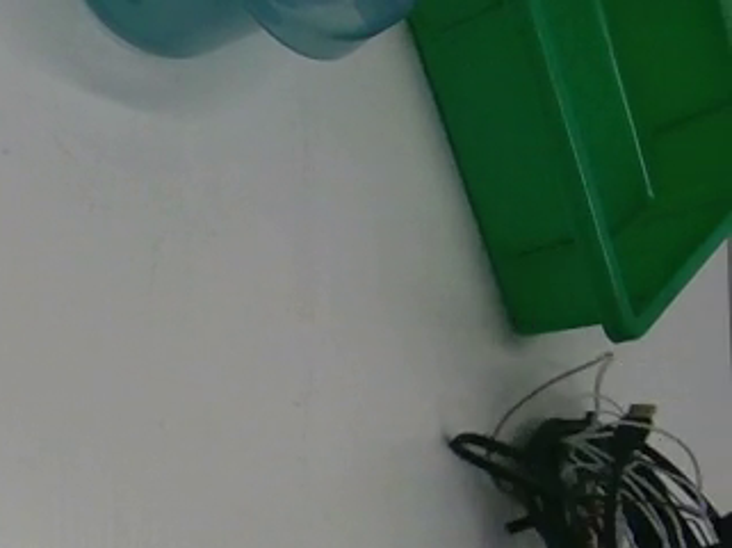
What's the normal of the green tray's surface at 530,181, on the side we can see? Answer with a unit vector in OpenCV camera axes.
x=-0.60, y=0.39, z=-0.70

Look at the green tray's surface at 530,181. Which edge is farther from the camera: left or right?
the left edge

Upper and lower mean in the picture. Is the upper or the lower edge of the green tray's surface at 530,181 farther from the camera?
the lower edge

